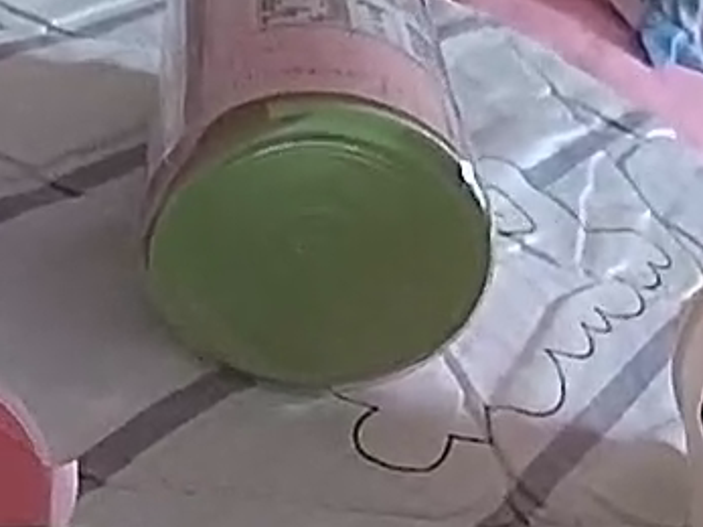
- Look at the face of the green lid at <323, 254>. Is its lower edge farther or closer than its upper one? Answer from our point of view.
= farther
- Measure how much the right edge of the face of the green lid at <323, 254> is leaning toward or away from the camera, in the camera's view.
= away by 3 degrees
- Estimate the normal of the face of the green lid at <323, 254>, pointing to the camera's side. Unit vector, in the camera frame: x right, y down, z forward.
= (0.07, 0.56, -0.83)
